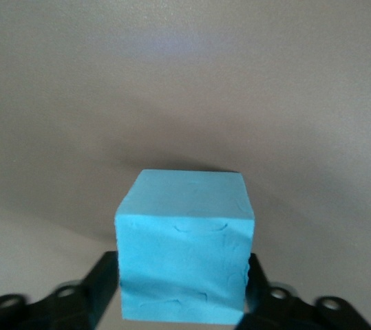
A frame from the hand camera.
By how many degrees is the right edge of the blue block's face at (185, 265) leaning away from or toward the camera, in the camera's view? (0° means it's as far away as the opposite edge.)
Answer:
5° toward
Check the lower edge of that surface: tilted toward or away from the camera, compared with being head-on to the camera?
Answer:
away
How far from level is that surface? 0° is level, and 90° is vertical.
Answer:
1°
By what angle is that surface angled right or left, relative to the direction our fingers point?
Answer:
2° left
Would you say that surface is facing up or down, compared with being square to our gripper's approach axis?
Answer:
down
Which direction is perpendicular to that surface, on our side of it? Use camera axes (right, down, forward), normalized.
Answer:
x=-0.07, y=0.31, z=-0.95
